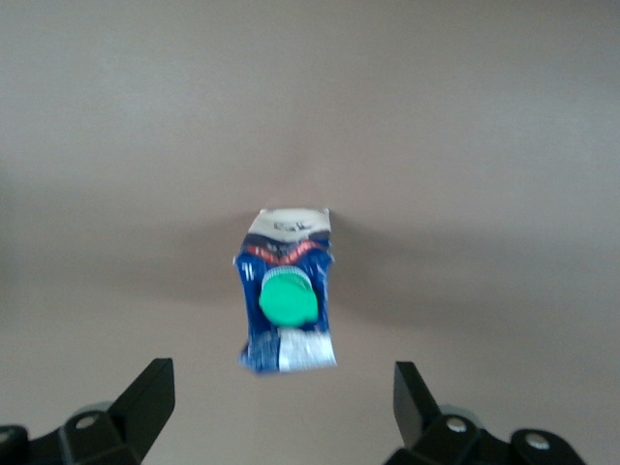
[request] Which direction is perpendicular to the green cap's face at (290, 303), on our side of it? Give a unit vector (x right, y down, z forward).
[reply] [-0.06, 0.20, -0.98]
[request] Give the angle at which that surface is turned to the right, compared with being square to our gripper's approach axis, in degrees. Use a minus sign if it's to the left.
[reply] -4
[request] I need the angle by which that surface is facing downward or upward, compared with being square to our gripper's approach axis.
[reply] 5° down
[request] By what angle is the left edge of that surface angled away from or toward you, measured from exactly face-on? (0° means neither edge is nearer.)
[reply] 7° away
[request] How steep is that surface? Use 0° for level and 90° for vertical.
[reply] 2°
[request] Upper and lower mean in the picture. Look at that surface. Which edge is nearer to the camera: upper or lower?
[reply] upper
